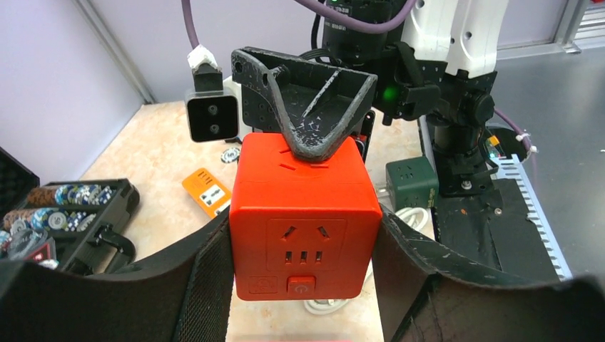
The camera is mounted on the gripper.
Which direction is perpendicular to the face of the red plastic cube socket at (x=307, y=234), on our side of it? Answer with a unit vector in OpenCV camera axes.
[0.05, 0.50, -0.86]
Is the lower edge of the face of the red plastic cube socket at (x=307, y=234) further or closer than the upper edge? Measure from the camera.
Further
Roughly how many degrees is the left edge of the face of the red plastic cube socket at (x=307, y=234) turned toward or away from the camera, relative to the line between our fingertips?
4° toward the camera
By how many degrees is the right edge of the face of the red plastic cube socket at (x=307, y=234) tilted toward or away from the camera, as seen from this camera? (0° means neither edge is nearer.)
5° away from the camera
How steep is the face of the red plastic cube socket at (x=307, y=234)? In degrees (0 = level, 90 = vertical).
76°
